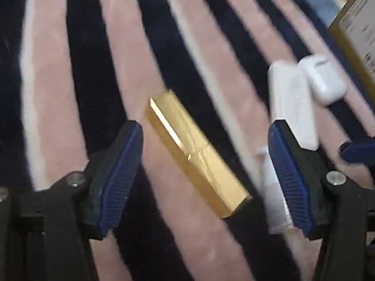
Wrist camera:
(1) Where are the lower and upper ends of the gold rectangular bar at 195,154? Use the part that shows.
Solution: 238,209 and 154,97
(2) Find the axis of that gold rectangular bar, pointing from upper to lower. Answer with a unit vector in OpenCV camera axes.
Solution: [0.57, 0.80, -0.20]
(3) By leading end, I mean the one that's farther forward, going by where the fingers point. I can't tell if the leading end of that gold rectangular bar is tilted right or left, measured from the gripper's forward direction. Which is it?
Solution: Left.
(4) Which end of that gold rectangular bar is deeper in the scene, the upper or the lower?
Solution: The upper end.
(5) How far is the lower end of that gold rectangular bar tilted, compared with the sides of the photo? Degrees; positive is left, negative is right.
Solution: -37
